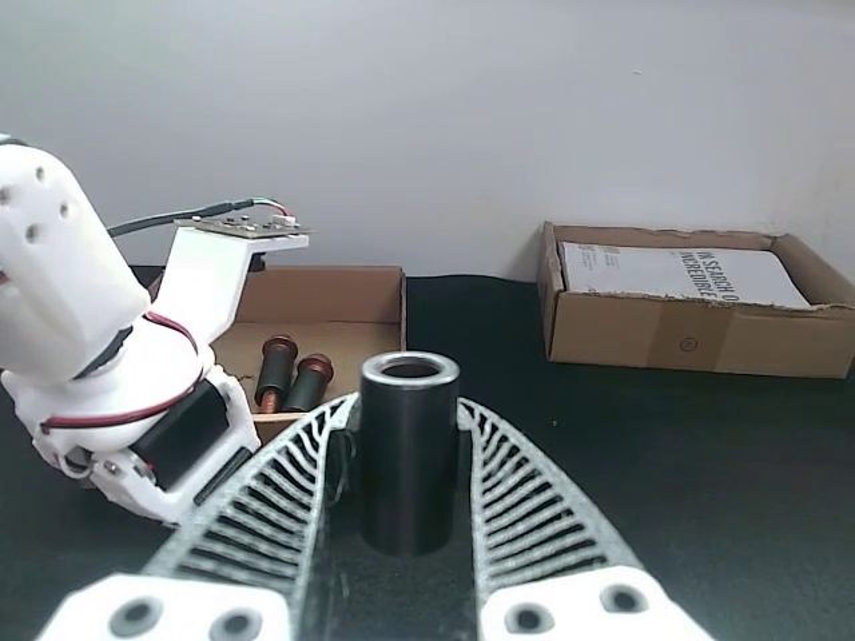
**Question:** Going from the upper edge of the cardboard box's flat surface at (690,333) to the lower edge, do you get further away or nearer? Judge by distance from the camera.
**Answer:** Further away

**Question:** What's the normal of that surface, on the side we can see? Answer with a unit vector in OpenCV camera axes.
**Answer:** (-0.10, 0.52, -0.85)

